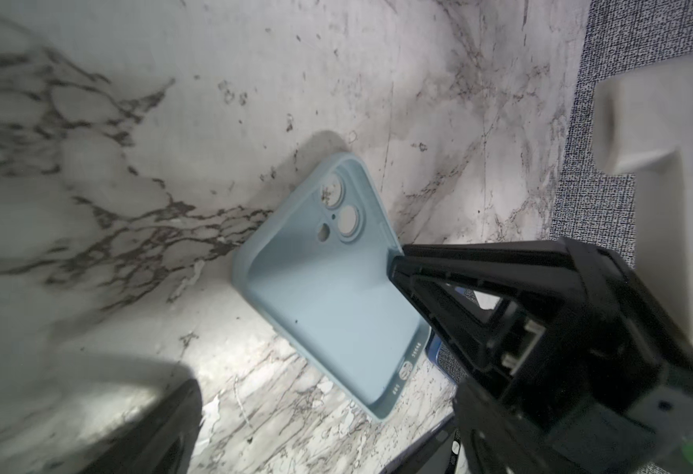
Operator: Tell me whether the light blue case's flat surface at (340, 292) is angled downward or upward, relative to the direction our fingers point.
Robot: Up
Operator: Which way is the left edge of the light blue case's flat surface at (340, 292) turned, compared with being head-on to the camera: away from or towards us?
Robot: Towards
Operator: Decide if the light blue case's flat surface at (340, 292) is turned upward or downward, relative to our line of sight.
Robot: Down
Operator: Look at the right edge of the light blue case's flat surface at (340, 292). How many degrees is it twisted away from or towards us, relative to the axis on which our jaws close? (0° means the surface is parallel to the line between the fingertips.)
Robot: 39 deg away
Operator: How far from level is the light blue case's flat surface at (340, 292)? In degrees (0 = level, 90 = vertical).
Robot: 1 deg
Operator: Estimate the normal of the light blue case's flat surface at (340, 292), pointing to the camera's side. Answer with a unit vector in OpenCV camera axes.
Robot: [0.70, 0.17, -0.70]
